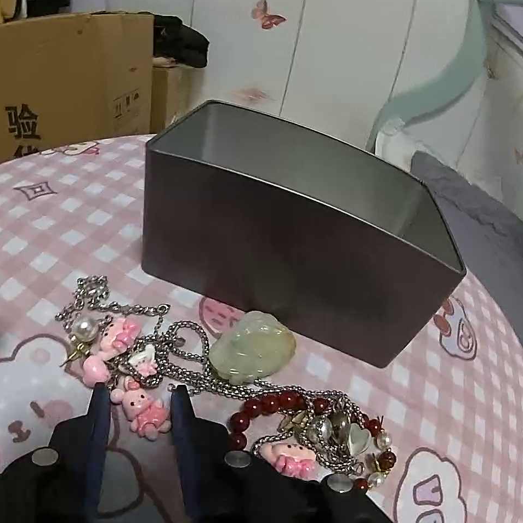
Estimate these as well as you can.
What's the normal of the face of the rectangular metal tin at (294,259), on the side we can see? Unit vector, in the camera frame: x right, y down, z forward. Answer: [-0.20, 0.59, -0.78]
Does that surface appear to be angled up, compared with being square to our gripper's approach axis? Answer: no
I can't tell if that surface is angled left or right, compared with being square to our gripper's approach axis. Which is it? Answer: left
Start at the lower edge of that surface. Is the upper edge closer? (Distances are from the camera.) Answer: yes
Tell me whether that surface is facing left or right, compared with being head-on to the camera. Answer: left
